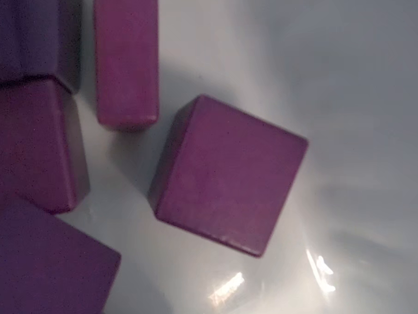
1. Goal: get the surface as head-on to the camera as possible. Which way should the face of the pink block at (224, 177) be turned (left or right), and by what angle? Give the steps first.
Normal (right, down, forward): [0.27, 0.01, -0.96]
Result: Turn it left by 18°
